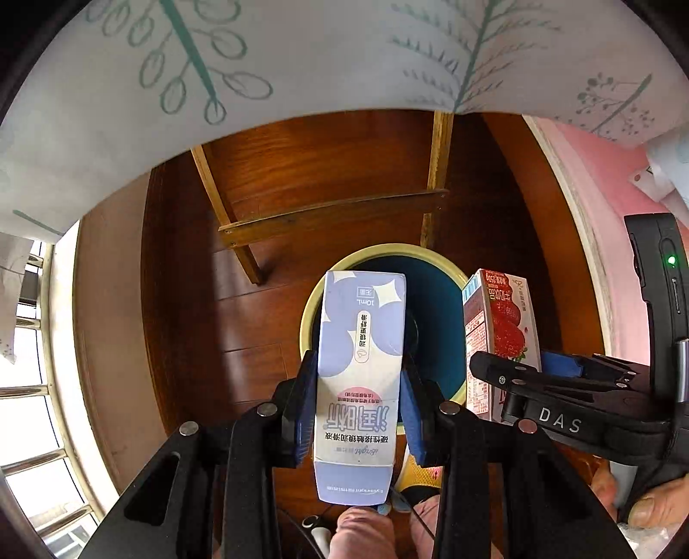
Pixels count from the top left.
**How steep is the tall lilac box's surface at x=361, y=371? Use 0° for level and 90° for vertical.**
8°.

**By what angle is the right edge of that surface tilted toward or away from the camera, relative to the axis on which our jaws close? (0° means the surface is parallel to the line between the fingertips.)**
0°.

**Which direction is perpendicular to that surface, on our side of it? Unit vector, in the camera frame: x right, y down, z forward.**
[-0.02, -0.32, -0.95]

